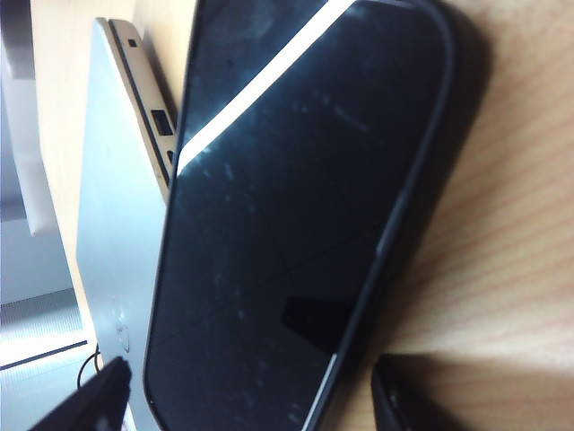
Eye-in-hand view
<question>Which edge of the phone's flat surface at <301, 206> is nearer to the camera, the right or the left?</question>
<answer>the right edge</answer>
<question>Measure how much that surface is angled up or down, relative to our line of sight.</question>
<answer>10° down</answer>
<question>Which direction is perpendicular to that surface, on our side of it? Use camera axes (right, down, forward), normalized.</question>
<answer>x=-0.75, y=0.14, z=-0.65</answer>
